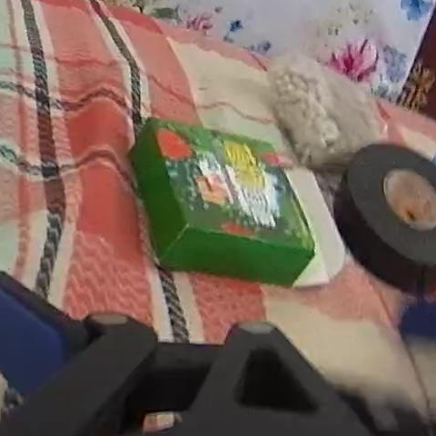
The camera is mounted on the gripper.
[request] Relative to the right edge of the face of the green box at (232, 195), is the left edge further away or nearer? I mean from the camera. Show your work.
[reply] Normal (right, down, forward): x=0.48, y=-0.69, z=-0.55
Result: nearer
